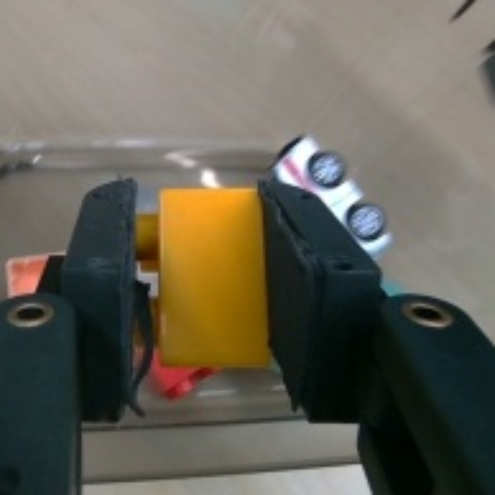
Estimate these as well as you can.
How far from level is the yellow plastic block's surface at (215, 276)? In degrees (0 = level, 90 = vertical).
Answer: 15 degrees
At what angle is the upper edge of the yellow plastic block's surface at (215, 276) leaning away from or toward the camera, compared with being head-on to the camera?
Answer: 6 degrees away from the camera
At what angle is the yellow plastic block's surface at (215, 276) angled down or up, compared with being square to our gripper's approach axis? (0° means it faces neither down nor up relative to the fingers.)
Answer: 33 degrees up
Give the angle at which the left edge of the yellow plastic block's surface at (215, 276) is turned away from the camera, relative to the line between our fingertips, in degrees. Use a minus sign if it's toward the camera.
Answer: 3
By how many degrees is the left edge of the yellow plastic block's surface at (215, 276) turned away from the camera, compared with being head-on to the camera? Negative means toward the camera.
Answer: -4
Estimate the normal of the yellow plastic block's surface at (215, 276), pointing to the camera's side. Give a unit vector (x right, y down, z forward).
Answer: [0.12, -0.15, -0.98]
